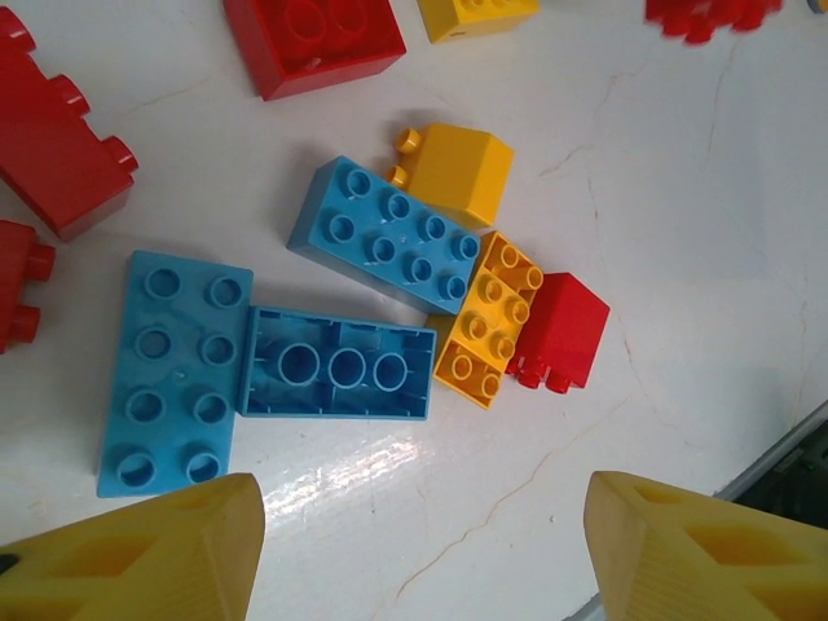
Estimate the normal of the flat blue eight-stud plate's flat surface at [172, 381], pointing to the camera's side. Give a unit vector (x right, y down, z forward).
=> x=0.51, y=-0.01, z=-0.86
